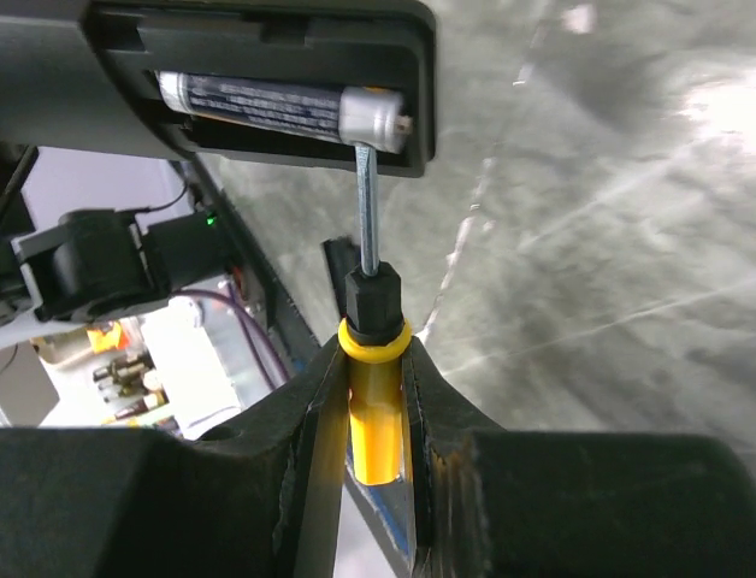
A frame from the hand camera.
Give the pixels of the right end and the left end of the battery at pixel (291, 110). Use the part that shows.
(411, 128) and (158, 90)
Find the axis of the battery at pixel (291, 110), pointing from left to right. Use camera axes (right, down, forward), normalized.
[0.97, 0.20, -0.16]
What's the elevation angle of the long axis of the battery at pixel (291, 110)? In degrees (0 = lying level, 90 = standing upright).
43 deg.
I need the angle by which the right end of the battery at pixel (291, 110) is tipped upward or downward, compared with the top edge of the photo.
Downward by 9 deg.
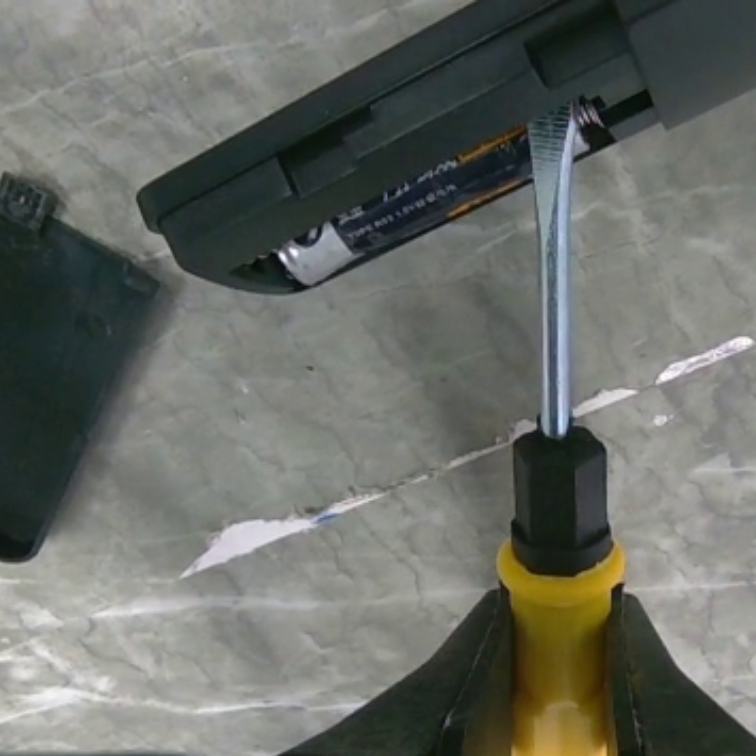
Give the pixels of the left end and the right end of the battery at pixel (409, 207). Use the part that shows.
(284, 268) and (533, 147)
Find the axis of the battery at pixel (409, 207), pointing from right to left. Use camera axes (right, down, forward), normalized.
[-0.86, 0.42, 0.29]
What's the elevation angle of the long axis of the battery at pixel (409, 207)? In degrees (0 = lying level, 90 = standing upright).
3 deg.
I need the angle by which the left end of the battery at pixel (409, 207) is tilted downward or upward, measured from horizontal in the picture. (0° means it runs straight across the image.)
Downward by 26 deg.
